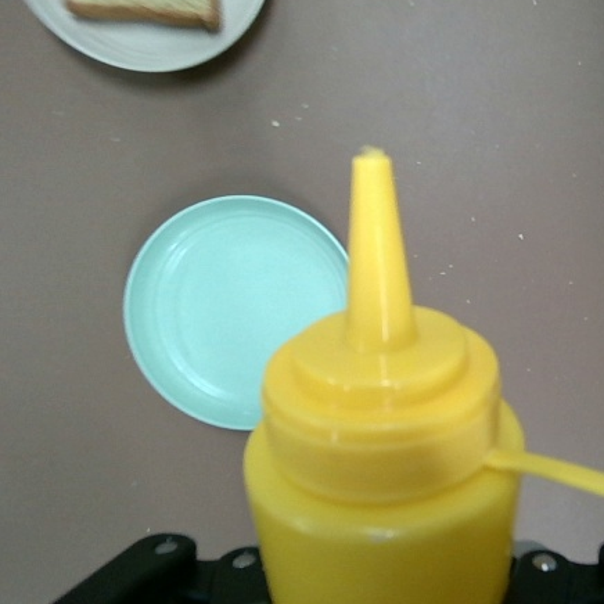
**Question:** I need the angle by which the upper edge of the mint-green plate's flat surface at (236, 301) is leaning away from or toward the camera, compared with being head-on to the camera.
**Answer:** Toward by 7 degrees

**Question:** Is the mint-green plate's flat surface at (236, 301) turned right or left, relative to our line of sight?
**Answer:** Left

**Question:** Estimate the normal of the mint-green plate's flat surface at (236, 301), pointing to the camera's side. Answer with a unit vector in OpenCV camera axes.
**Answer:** (-0.18, 0.11, -0.98)

